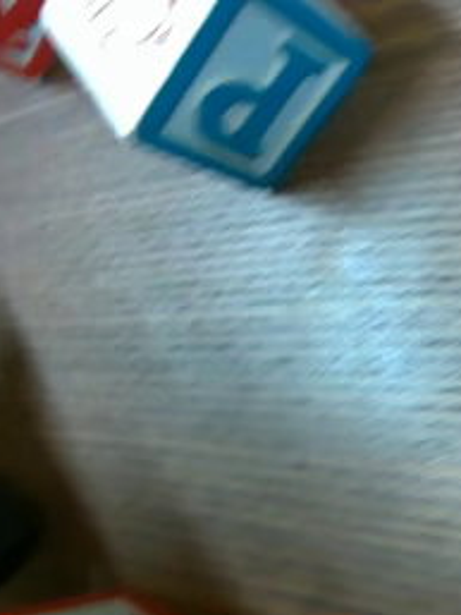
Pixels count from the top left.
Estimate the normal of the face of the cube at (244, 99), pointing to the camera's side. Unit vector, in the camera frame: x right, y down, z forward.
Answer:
(0.45, 0.68, -0.58)
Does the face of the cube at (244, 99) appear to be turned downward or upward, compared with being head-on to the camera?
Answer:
Down.
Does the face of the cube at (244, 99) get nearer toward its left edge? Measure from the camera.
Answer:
Yes.
